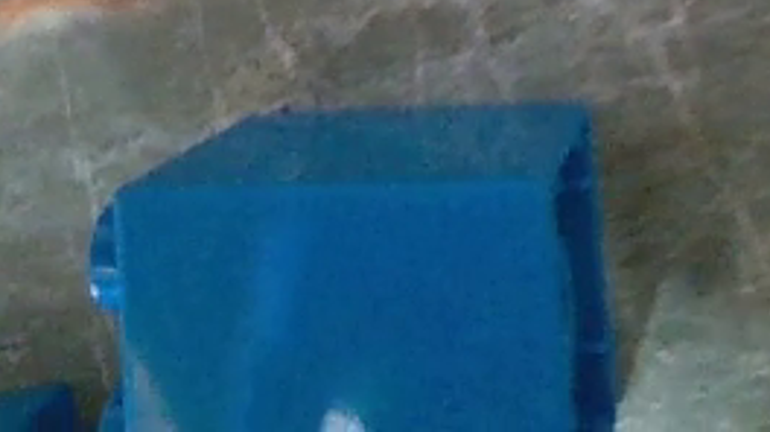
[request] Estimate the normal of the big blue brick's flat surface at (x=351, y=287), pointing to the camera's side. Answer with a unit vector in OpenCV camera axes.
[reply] x=-0.27, y=0.26, z=-0.93
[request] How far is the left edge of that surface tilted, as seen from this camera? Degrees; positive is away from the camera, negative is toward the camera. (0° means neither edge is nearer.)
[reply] 18
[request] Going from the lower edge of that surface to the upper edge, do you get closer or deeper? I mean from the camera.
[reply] closer
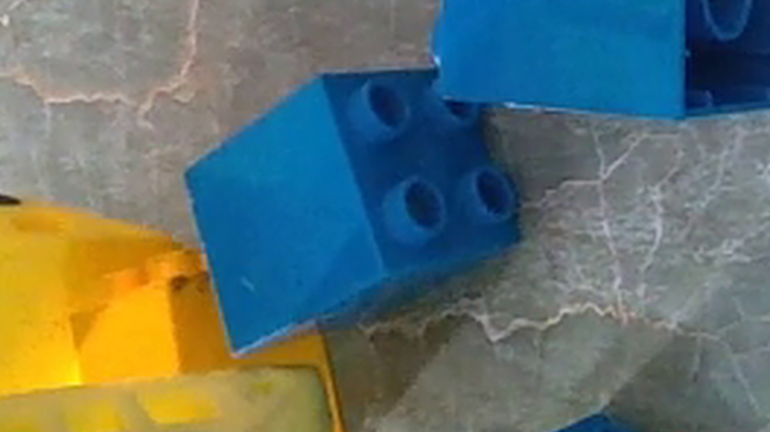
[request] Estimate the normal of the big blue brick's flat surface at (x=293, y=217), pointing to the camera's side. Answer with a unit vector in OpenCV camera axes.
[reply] x=-0.71, y=0.12, z=-0.70
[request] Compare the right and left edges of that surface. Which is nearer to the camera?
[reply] right
